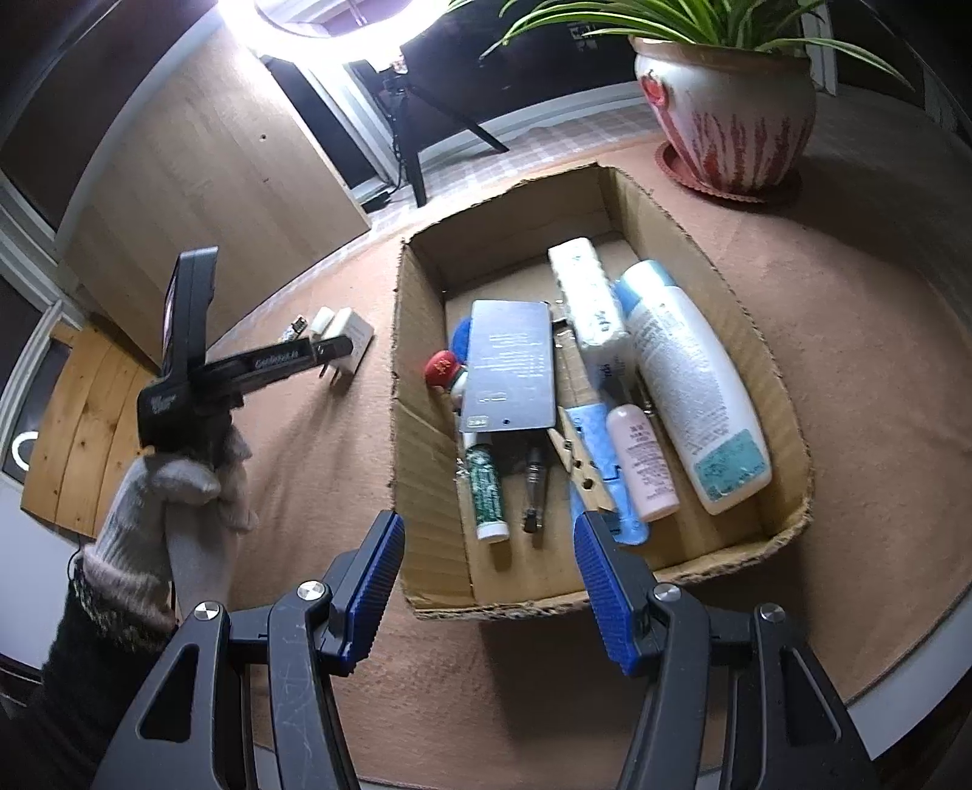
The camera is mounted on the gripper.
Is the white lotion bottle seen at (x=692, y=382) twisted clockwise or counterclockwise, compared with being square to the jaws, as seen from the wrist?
Counterclockwise

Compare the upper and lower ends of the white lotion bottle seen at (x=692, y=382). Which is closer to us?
The lower end

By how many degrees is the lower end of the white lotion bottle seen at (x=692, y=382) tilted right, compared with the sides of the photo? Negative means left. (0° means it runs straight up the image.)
25

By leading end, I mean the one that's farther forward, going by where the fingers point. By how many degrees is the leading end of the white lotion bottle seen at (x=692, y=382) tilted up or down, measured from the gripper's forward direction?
Up by 45 deg

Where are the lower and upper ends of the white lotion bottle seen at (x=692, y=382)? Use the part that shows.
(x=739, y=504) and (x=630, y=267)

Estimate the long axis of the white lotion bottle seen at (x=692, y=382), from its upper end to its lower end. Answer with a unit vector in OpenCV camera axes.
[0.13, 0.82, -0.55]

